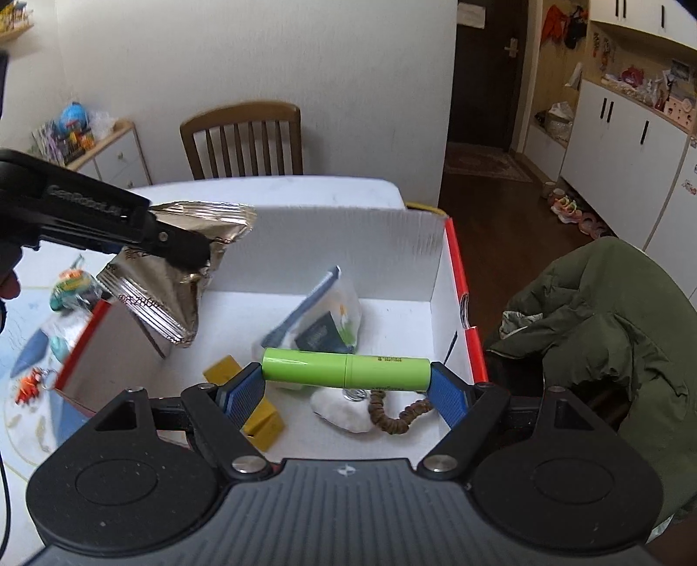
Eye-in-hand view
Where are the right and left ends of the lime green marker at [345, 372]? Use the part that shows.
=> [430, 377] and [261, 364]
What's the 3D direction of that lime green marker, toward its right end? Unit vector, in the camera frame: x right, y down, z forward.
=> [1.00, 0.08, -0.01]
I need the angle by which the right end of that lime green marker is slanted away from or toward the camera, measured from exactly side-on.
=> 0 degrees
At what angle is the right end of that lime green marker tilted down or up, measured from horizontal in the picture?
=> 4 degrees down
